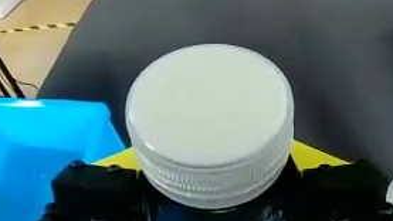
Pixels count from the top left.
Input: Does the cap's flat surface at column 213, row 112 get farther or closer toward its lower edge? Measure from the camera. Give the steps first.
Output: Normal (right, down, forward): x=-0.13, y=-0.49, z=-0.86
Result: closer
